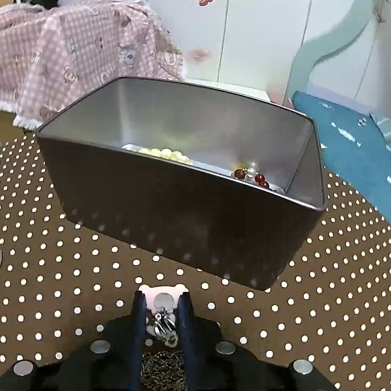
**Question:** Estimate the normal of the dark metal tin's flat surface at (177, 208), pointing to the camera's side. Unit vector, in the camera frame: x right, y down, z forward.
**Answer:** (-0.31, 0.64, -0.71)

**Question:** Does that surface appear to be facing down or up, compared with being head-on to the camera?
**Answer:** Down

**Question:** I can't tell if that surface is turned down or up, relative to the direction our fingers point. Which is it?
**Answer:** Down

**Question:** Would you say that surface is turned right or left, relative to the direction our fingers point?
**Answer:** Left

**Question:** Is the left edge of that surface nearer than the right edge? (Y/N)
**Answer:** N

